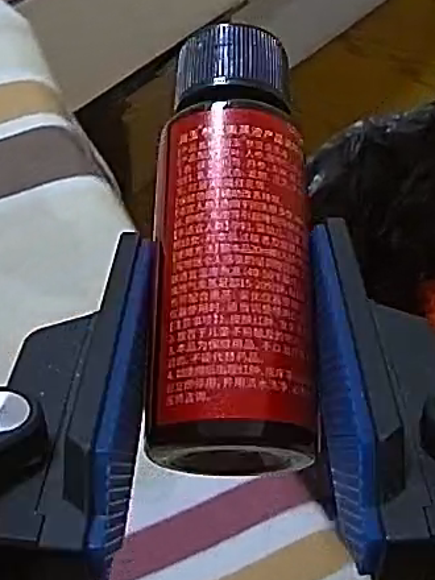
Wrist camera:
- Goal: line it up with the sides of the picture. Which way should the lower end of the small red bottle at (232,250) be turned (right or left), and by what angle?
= Turn it 1° left.
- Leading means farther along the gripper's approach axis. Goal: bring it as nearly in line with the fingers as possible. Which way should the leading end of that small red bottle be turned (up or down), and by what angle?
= Turn it 36° down.
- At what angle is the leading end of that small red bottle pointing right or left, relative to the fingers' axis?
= 1° left.
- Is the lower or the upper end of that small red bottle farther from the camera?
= The upper end.
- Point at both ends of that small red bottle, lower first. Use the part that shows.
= (236,475) and (229,22)
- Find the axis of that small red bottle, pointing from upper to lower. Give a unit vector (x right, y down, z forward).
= [0.01, 0.93, -0.37]
